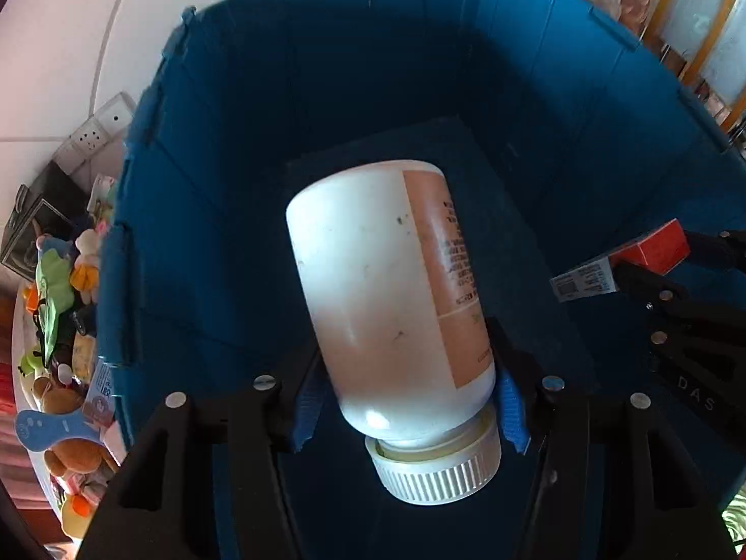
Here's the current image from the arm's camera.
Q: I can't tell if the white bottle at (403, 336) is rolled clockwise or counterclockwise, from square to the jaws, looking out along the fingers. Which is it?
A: CCW
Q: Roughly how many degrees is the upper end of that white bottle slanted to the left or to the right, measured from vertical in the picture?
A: 16° left
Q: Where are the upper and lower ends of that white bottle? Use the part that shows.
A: (357, 166) and (453, 501)
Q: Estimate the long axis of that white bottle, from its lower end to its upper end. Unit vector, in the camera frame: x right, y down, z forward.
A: (-0.26, -0.96, -0.04)
